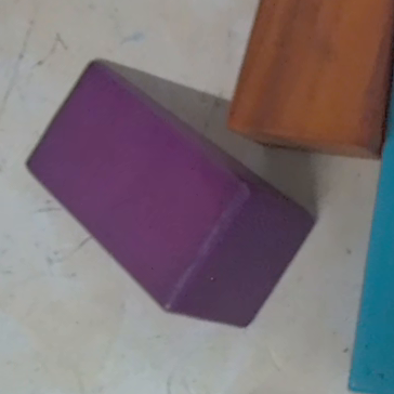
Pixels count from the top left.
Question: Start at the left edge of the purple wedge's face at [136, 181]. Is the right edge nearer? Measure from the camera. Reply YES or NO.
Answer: YES

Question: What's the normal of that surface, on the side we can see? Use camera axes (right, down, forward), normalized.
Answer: (-0.64, -0.18, -0.75)

